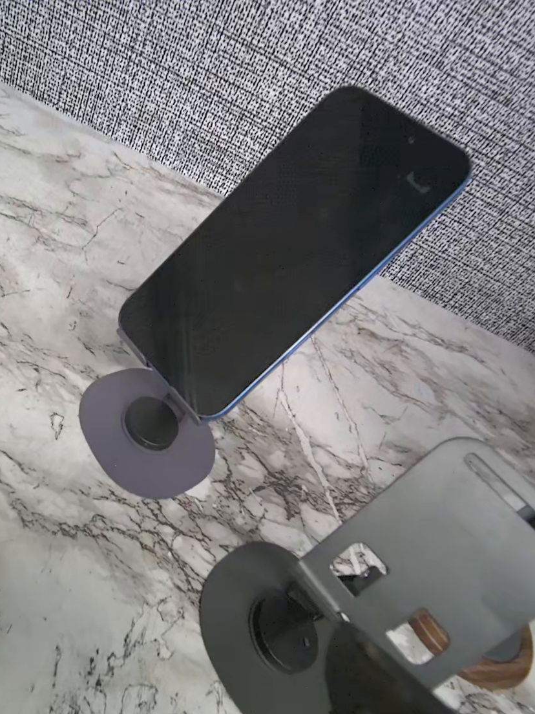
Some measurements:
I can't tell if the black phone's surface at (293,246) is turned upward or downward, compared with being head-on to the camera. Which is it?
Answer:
Up
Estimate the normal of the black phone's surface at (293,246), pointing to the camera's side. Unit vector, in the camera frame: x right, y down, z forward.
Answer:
x=0.01, y=-0.26, z=-0.97
